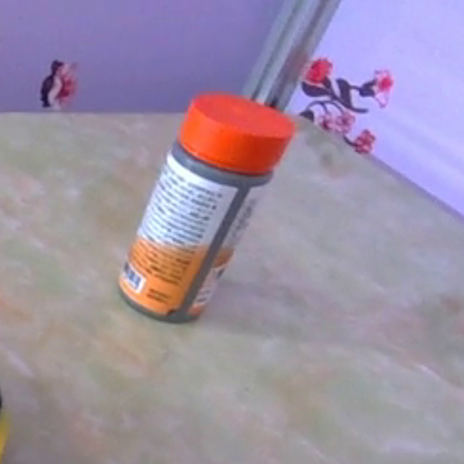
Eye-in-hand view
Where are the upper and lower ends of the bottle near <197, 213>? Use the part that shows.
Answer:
<255, 101> and <145, 313>
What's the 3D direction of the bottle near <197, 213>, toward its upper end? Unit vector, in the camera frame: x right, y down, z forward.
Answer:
[0.41, -0.82, -0.39]
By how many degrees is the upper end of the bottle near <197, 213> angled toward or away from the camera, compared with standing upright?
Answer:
1 degree away from the camera
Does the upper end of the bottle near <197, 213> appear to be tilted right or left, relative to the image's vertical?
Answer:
right
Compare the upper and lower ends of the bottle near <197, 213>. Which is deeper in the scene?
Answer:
the lower end
